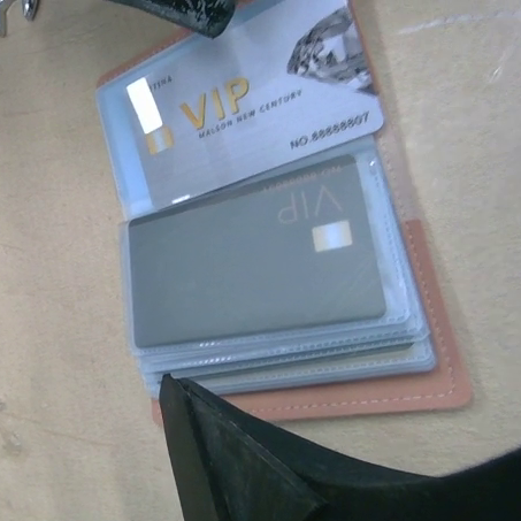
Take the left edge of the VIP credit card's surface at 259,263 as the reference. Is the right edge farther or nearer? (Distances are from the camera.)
nearer
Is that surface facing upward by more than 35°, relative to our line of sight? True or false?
false
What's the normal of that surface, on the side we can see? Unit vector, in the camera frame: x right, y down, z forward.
[-0.30, -0.23, -0.93]
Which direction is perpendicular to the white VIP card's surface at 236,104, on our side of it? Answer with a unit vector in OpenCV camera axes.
[-0.26, 0.07, -0.96]
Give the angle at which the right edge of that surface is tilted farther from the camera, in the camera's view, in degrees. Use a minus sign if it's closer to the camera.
-19
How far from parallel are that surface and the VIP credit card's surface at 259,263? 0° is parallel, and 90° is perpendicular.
18°
